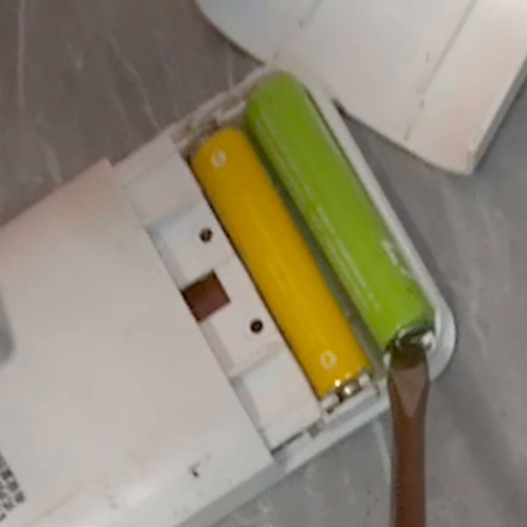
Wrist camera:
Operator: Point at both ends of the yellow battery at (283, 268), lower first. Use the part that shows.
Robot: (349, 390) and (211, 134)
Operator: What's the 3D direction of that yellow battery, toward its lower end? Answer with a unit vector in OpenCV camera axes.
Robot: (0.46, 0.79, -0.40)
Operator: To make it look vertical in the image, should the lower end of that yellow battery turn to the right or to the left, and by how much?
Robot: Turn it 28° to the left.
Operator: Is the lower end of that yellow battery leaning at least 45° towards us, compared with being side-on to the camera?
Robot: Nope.
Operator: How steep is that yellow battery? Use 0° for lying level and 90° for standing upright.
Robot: 1°.
